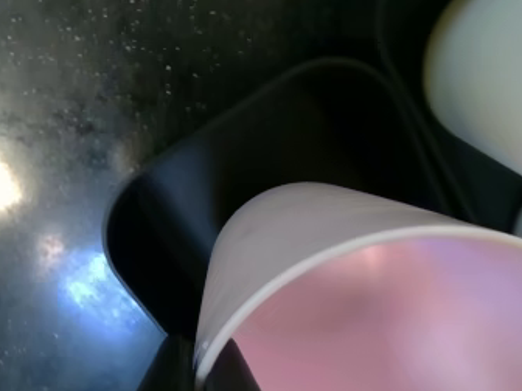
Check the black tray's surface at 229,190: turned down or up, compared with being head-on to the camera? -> Down.
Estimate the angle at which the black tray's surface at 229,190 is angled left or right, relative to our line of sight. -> 12 degrees right.
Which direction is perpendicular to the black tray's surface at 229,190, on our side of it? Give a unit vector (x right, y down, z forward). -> [0.26, 0.25, -0.93]
